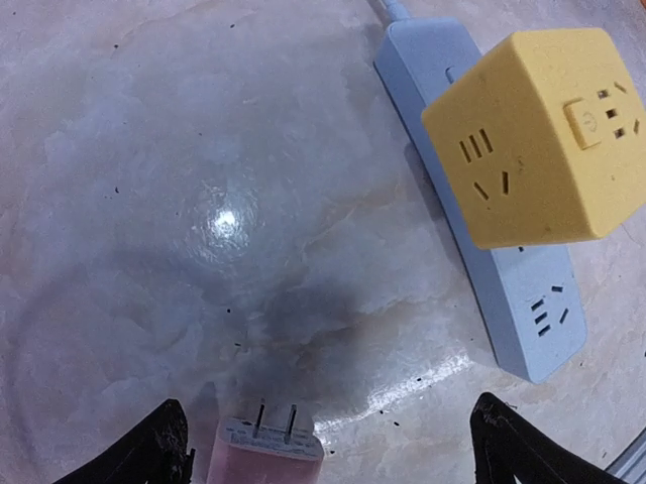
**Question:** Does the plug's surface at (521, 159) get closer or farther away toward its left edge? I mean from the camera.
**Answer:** farther away

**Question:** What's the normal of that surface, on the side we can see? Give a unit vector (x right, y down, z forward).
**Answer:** [-0.90, 0.39, -0.17]

